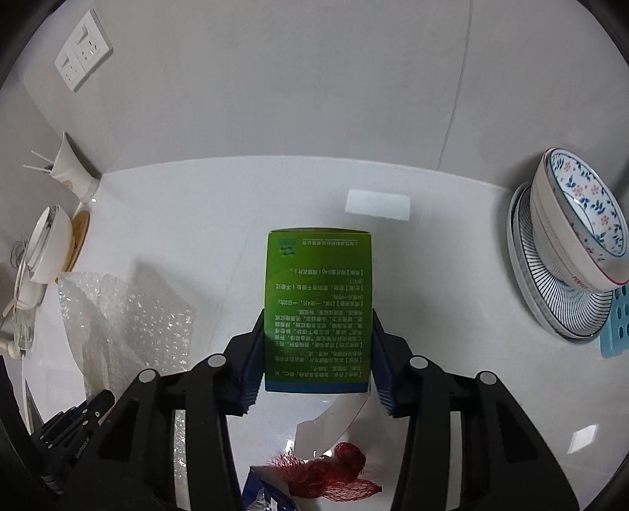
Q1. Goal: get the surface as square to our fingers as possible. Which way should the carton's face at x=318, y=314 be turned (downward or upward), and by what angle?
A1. turn it down by 25°

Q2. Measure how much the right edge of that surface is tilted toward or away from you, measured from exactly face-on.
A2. toward by 1°

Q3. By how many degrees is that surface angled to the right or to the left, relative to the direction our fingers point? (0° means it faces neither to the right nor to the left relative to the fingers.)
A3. left by 1°

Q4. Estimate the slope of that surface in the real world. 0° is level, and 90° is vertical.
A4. 16°

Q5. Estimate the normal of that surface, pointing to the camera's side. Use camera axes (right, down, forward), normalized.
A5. (-0.03, -0.18, -0.98)

